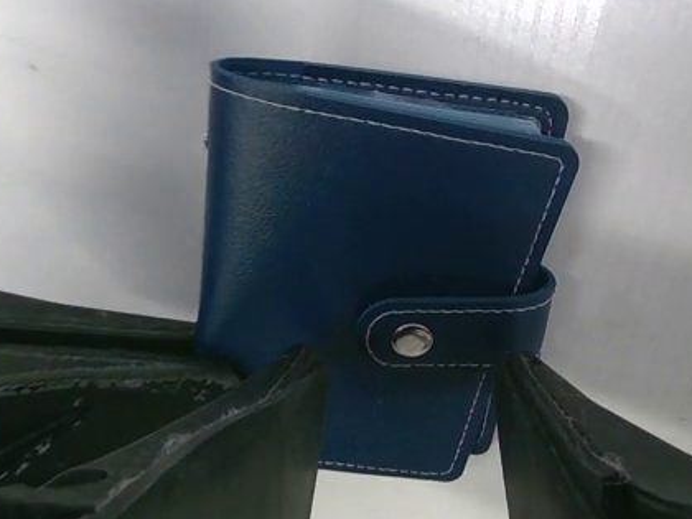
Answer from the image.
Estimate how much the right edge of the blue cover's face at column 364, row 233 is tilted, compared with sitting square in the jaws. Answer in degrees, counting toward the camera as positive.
3
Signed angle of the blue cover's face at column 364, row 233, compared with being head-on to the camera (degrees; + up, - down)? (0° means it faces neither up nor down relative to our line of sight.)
-21
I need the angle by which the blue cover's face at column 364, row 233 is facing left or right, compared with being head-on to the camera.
6° left
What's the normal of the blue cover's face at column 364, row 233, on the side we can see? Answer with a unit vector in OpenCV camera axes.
(-0.13, 0.40, -0.91)
